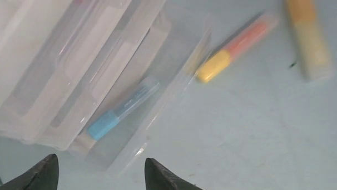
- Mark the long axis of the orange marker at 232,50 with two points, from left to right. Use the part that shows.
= 199,79 and 273,15
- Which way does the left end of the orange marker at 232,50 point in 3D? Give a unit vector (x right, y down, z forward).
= [-0.73, 0.64, -0.24]
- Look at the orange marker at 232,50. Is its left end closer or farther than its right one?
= closer
